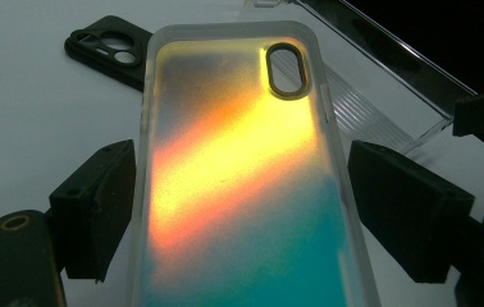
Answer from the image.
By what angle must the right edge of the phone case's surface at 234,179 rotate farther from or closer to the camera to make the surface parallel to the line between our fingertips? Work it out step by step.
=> Normal (right, down, forward): (0.04, -0.36, -0.93)
Line between the fingertips: (0.99, 0.00, 0.10)
Result: turn it farther from the camera by 3 deg
